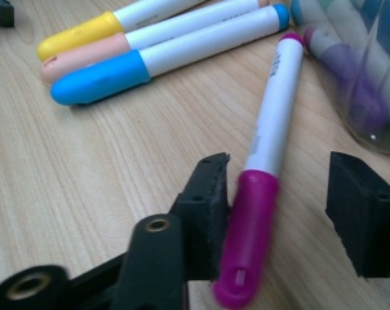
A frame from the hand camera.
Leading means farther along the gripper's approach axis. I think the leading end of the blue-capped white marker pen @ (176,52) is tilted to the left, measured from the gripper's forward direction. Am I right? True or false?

false

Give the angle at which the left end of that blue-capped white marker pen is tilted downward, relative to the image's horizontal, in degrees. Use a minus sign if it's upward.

20

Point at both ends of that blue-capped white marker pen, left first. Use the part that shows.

(53,97) and (287,11)

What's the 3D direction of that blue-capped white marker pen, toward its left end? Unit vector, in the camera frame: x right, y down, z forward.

(-0.90, 0.43, -0.04)

